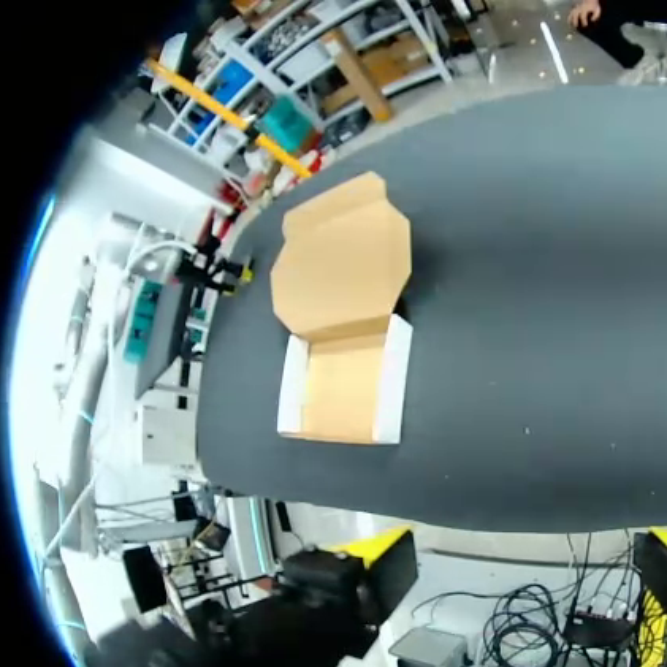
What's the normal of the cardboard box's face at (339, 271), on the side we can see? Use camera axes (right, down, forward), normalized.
[-0.70, 0.15, -0.70]

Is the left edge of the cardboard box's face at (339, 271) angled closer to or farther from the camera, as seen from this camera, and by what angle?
44 degrees farther from the camera

